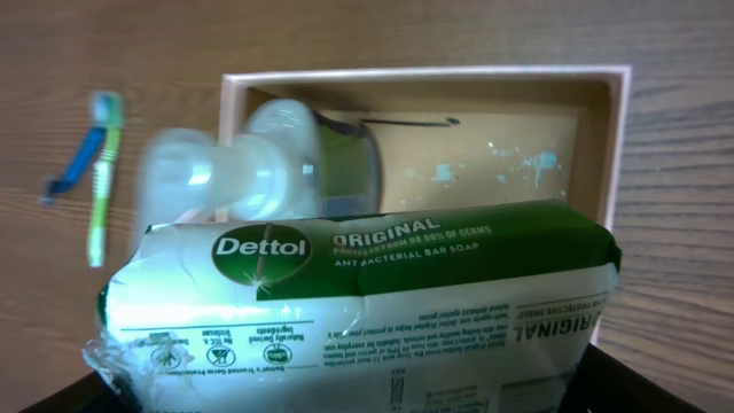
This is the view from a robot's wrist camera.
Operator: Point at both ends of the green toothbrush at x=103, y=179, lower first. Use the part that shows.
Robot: x=92, y=266 and x=115, y=92
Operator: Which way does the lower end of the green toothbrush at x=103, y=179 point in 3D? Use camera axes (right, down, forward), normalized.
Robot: (-0.24, 0.96, 0.15)
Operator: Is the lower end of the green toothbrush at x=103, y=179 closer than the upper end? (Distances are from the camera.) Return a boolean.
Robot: false
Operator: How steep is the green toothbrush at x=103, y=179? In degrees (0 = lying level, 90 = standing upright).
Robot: 0 deg
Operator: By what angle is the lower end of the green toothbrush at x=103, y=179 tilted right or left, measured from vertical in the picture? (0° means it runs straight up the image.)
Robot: left by 8 deg
